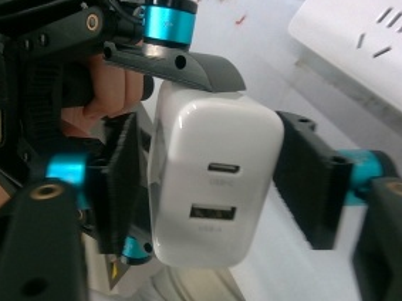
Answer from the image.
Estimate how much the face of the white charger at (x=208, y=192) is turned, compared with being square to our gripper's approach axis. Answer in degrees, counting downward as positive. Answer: 2
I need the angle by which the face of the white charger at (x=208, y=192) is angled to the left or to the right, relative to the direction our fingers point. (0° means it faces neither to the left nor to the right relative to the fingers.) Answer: 1° right
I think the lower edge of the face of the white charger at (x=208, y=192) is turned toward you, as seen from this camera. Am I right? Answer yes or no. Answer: no
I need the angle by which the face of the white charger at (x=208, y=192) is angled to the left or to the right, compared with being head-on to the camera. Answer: 7° right
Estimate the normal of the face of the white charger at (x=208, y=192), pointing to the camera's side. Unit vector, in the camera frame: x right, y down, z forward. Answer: x=0.09, y=0.31, z=-0.95
